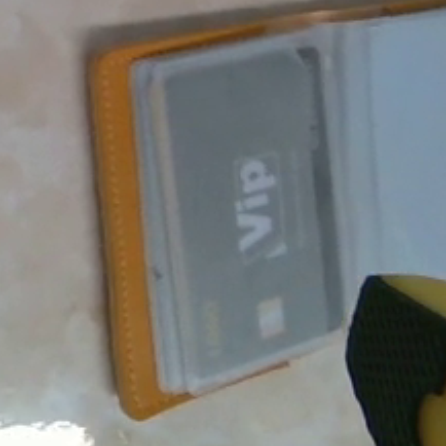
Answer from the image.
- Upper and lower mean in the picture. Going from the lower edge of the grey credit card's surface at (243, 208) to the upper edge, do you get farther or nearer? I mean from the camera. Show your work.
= Normal (right, down, forward): [0.60, 0.23, -0.76]
Result: Nearer
